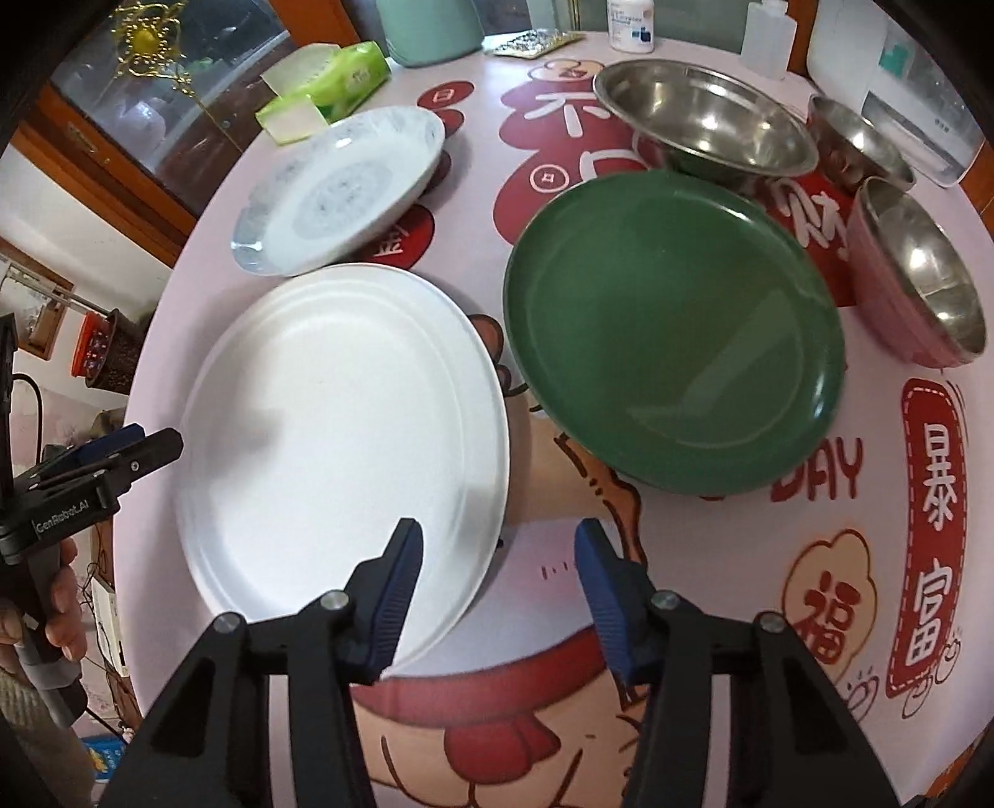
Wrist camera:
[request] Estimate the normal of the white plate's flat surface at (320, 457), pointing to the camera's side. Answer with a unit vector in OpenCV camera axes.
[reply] [-0.21, -0.27, -0.94]
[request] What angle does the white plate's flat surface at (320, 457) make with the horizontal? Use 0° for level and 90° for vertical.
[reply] 2 degrees.
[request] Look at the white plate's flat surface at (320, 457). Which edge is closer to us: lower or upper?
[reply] Lower.
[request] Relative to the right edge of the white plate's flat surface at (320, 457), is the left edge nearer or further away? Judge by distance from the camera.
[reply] Further away.
